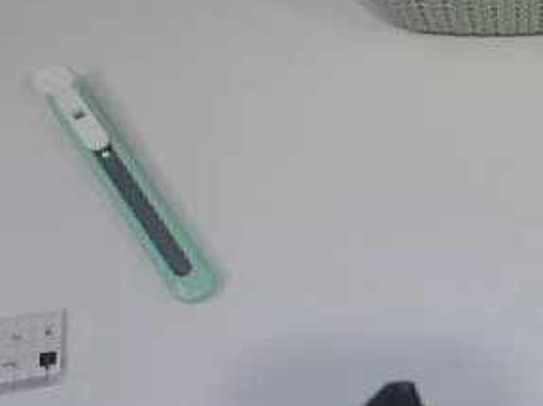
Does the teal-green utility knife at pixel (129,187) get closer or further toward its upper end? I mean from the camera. further
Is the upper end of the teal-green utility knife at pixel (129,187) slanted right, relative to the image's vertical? nope
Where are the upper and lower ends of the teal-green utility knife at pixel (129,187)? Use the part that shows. (48,67) and (205,298)
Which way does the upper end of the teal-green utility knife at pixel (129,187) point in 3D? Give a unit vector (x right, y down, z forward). (-0.48, -0.70, 0.53)
